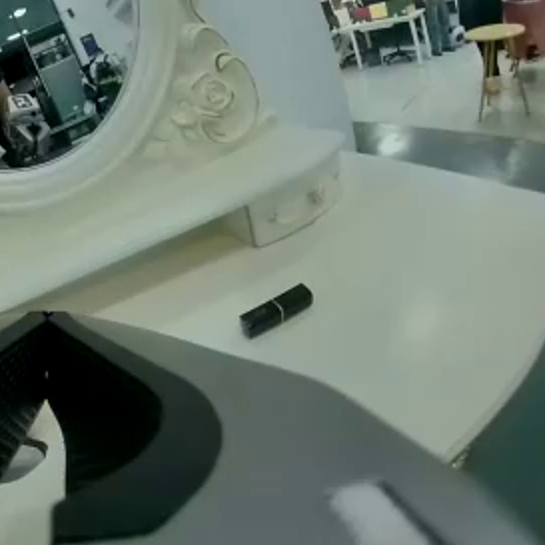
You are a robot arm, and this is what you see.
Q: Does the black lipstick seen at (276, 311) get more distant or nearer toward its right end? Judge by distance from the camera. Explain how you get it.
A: Ends: right (311, 292); left (242, 329)
Axis, left to right (right, down, forward): [0.83, -0.45, 0.33]
Result: more distant
